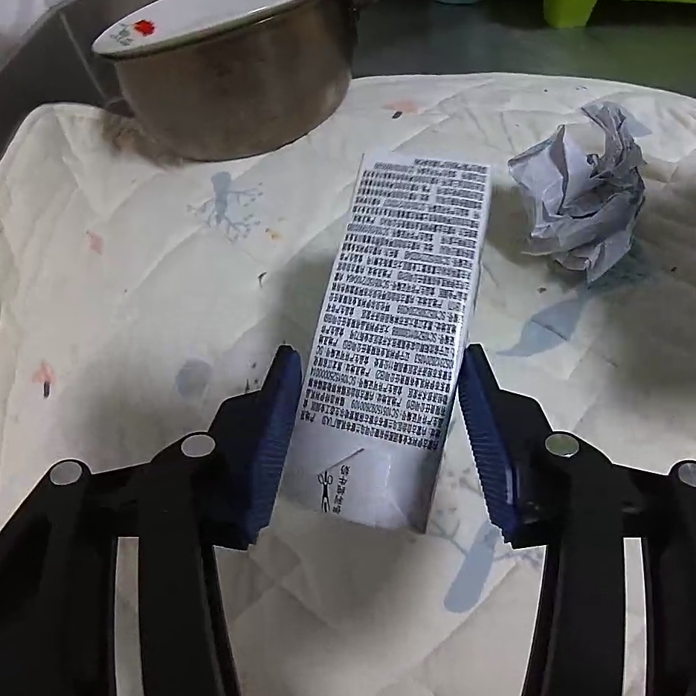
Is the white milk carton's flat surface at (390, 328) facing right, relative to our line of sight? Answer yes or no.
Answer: no
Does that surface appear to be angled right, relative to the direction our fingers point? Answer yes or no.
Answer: no
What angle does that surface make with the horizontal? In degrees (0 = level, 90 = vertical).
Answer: 15 degrees
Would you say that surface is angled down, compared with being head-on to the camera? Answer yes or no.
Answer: no
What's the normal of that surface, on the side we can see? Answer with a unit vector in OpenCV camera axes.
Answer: x=-0.24, y=-0.17, z=-0.96
